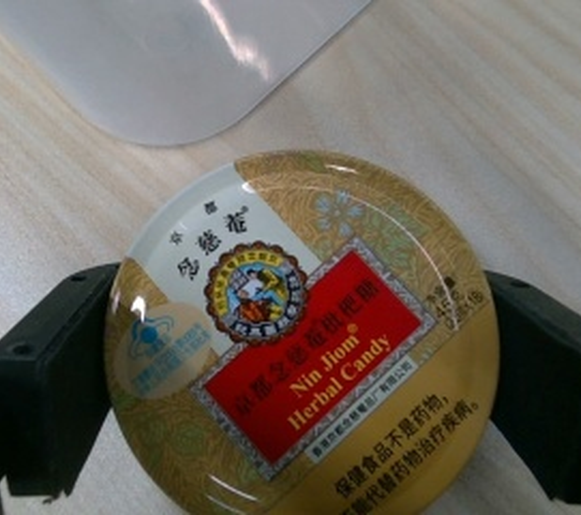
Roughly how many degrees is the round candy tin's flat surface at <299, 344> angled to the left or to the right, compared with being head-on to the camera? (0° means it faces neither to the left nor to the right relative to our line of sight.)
5° to the right.
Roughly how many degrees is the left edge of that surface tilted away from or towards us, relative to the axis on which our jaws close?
2° away from us.
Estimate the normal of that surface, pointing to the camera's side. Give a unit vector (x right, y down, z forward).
[0.07, -0.11, -0.99]
